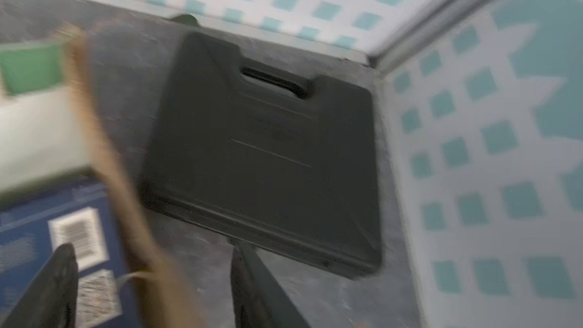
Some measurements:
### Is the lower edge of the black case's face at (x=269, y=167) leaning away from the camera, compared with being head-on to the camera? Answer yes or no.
no

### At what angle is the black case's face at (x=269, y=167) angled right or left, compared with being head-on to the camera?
26 degrees right

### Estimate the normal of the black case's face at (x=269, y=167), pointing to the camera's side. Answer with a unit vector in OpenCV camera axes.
(0.47, -0.29, -0.83)

